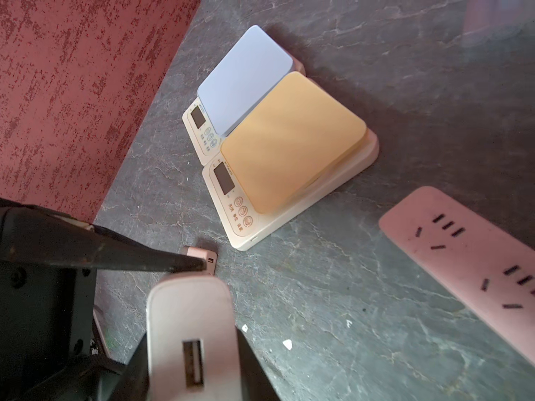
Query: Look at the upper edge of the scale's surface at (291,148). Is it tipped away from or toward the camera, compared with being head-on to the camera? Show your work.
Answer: Normal (right, down, forward): x=-0.42, y=-0.32, z=-0.85
Result: Away from the camera.
